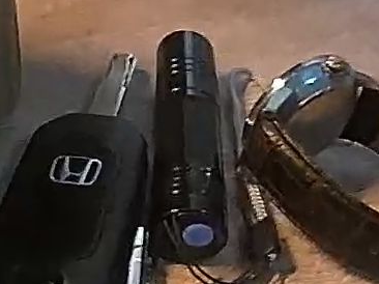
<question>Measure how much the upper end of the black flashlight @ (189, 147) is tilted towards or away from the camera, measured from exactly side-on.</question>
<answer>49 deg away.</answer>
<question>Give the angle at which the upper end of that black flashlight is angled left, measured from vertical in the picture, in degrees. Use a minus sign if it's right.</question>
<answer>3</answer>
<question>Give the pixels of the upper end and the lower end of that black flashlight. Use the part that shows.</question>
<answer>(181, 30) and (192, 264)</answer>
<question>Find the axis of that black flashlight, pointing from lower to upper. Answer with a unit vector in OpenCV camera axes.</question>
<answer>[-0.03, -0.68, 0.73]</answer>
